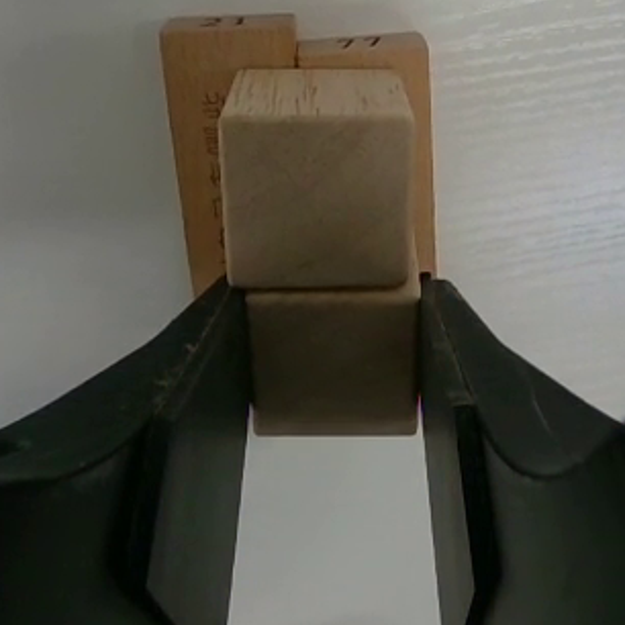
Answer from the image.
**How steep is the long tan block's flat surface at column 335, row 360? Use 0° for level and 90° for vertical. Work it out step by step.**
Normal (right, down, forward): x=-0.05, y=0.49, z=-0.87
Up: x=-0.01, y=0.52, z=-0.85
Result: 3 deg

